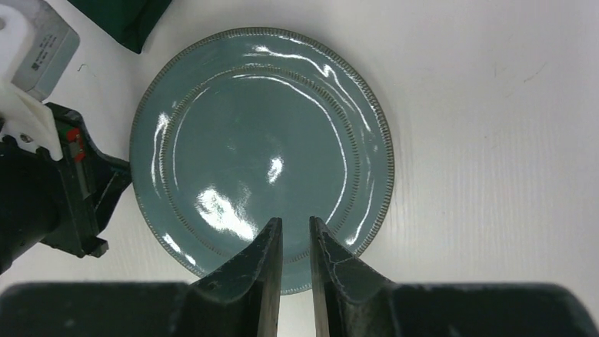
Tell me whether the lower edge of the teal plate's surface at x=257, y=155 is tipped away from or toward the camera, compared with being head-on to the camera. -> away
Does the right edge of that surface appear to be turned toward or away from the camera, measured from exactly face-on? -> toward
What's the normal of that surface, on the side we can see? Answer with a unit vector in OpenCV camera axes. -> [-0.12, 0.17, -0.98]
